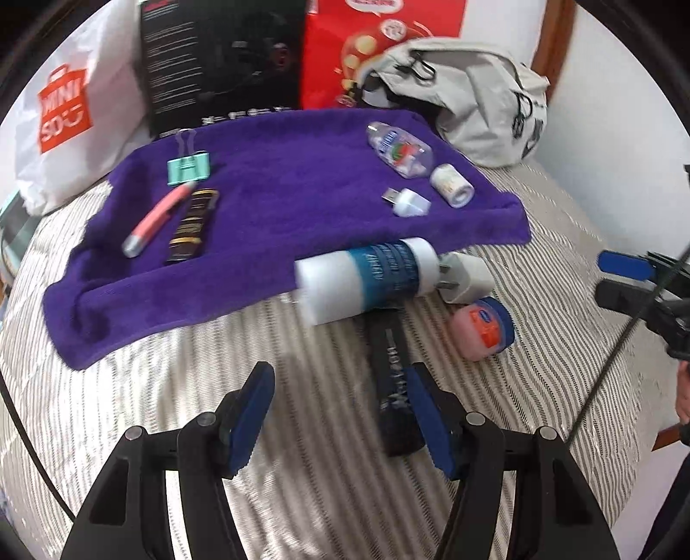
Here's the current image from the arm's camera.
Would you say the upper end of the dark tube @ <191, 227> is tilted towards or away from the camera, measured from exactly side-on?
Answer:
away from the camera
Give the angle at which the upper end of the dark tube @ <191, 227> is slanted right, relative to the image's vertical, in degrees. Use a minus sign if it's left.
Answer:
21
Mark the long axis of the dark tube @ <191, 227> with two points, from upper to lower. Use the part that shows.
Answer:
<208, 187> and <177, 269>
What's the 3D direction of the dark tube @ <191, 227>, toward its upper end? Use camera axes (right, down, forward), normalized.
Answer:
[-0.10, -0.81, 0.57]
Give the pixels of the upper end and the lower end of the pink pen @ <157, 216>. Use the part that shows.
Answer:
<193, 179> and <125, 256>
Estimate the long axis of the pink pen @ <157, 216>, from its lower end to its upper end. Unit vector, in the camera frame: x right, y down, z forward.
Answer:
[0.28, -0.78, 0.56]
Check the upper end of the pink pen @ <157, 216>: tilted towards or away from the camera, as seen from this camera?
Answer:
away from the camera
